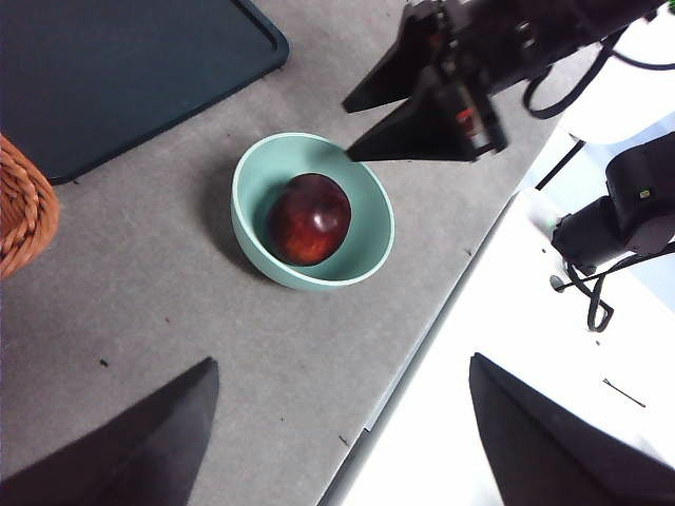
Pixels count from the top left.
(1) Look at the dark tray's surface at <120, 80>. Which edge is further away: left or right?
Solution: Right.
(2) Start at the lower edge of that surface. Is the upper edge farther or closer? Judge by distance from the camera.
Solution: Farther.
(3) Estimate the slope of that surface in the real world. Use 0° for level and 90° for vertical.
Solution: 1°.
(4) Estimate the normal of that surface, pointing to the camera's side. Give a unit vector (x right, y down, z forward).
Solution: [0.43, -0.42, -0.80]
